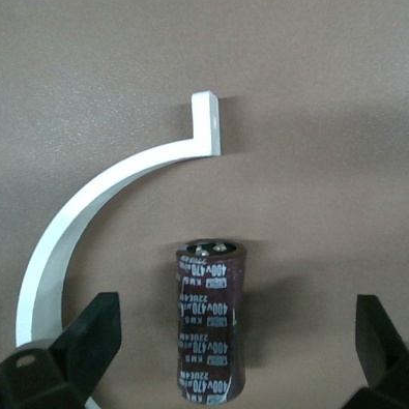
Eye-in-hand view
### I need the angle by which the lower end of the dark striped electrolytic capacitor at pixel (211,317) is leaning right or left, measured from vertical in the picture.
left by 1°

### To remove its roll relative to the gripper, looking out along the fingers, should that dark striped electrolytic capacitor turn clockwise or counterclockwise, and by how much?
turn it counterclockwise by 3°

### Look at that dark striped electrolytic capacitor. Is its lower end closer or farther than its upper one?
farther

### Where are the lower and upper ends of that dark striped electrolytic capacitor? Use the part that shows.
(209,405) and (212,239)

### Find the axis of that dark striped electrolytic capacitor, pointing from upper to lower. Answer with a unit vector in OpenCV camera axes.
x=-0.01, y=0.98, z=0.18

